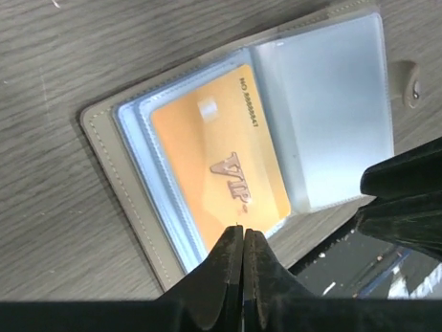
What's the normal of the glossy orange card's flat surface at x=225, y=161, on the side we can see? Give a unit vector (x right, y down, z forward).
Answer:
(0.56, 0.22, -0.80)
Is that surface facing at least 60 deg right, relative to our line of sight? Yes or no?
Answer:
No.
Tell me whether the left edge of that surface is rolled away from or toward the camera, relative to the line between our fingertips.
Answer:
Toward.
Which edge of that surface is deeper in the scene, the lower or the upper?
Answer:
Lower.
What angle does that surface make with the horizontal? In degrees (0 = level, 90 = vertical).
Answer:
1 deg.
